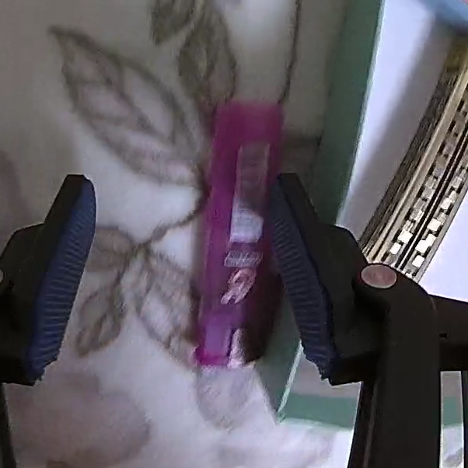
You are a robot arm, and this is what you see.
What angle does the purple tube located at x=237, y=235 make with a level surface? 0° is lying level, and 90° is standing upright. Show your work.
Ends: lower x=228, y=367; upper x=244, y=102
Axis, upper to lower (right, down, forward): (-0.05, 0.97, 0.23)
Up: (0.18, 0.23, -0.96)
Result: 0°.
